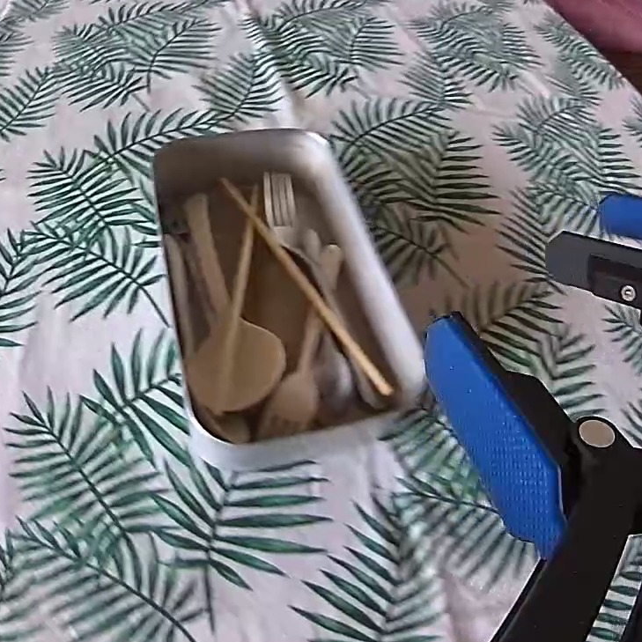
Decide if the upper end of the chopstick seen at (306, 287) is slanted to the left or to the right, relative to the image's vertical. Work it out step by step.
Ends: upper (222, 177); lower (389, 396)
Result: left
